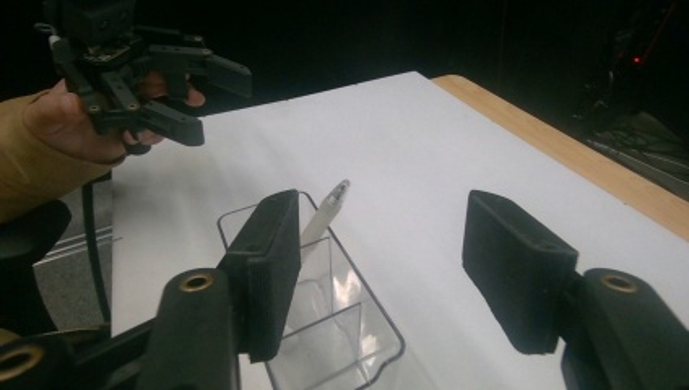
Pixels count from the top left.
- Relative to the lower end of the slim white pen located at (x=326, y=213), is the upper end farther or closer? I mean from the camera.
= closer
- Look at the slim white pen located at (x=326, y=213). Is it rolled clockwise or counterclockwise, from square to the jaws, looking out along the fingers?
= clockwise
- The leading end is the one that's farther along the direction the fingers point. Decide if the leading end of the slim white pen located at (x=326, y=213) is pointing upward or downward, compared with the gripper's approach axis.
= downward
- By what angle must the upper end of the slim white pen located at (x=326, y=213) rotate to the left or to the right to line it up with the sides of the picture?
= turn it 34 degrees to the left
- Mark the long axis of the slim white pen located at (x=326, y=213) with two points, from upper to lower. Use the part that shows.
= (x=347, y=180) and (x=304, y=246)
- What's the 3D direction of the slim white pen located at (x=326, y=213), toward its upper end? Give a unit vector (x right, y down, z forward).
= (0.48, -0.71, -0.51)
